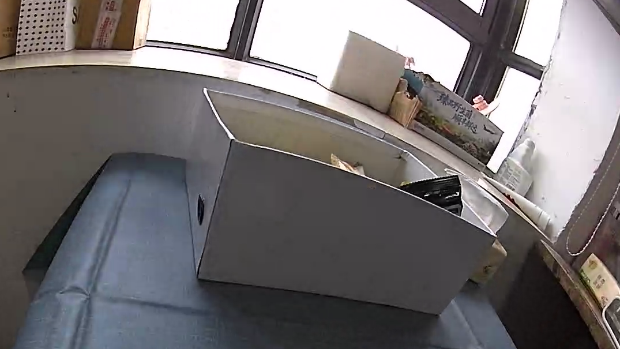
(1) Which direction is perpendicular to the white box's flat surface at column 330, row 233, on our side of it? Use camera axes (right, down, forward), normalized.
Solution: x=0.31, y=0.41, z=-0.86
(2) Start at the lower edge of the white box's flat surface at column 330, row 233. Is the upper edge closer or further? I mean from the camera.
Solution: Closer.
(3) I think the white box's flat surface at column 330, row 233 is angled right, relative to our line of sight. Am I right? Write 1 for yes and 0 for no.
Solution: 1
